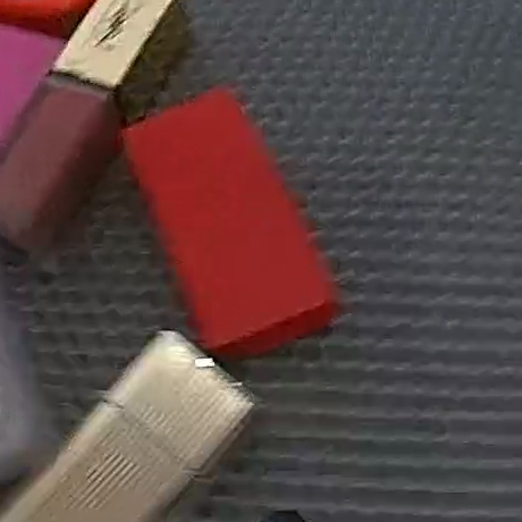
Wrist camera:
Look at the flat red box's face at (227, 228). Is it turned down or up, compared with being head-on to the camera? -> up
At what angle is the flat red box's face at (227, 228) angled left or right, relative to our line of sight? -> 5 degrees left
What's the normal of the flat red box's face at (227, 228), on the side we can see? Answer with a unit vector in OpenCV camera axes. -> (-0.04, -0.36, -0.93)
